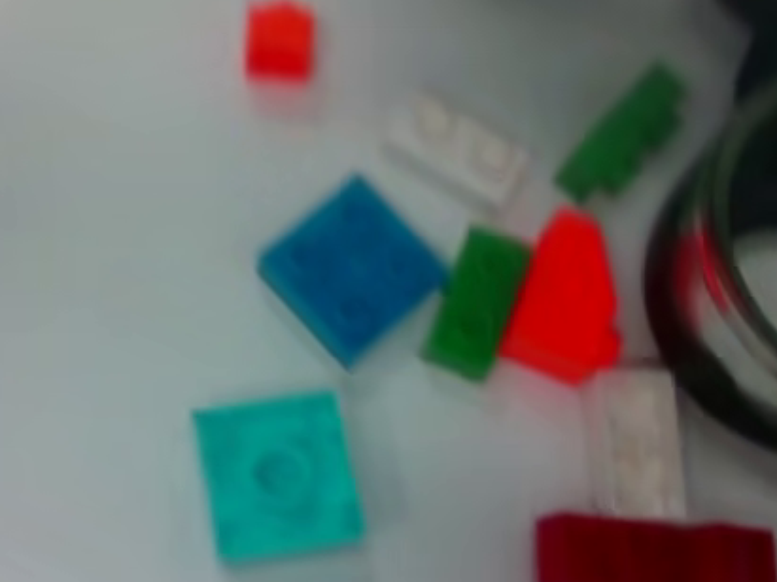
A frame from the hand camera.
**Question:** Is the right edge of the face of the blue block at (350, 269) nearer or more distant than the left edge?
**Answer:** More distant.

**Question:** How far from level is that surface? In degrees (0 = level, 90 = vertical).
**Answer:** 2 degrees.

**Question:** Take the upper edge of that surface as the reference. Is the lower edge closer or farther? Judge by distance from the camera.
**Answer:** Closer.

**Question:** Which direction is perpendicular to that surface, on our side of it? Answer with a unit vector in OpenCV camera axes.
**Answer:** x=0.19, y=-0.33, z=-0.92

